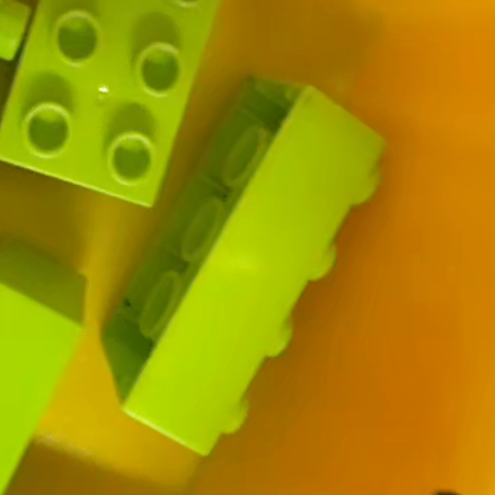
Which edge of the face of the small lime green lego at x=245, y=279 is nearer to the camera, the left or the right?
left
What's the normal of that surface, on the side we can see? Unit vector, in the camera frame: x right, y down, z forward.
(0.32, 0.25, -0.92)
